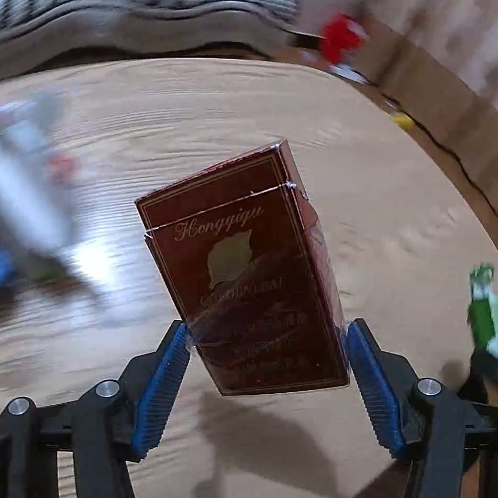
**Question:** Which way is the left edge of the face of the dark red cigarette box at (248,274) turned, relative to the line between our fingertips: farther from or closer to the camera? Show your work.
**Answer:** Normal (right, down, forward): x=-0.19, y=0.28, z=-0.94
Line between the fingertips: x=1.00, y=0.01, z=-0.04
Result: Farther

